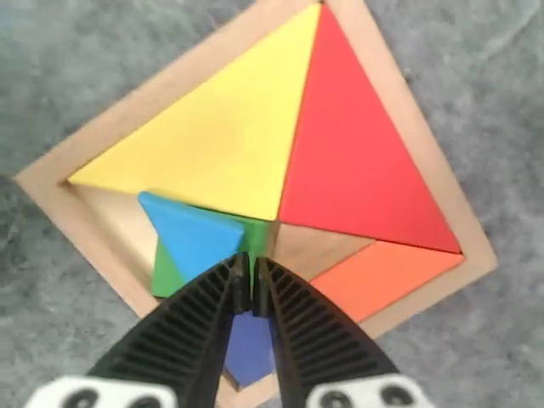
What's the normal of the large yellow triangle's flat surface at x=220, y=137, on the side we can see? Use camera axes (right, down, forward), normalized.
[0.05, 0.28, -0.96]
